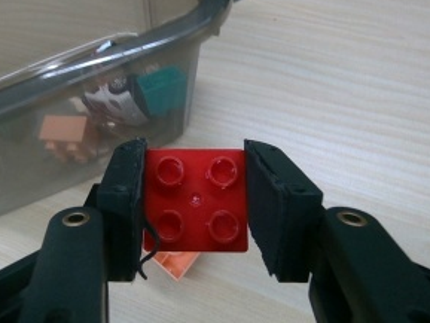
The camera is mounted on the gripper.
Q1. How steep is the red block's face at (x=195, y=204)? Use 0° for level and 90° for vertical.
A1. 16°

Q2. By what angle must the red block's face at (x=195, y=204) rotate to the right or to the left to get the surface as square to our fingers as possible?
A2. Turn it to the right by 2°

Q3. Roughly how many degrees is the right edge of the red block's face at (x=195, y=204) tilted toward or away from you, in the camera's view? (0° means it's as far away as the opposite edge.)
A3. Away from me by 3°

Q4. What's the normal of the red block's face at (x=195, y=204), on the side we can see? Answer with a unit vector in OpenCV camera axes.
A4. x=0.11, y=-0.11, z=-0.99

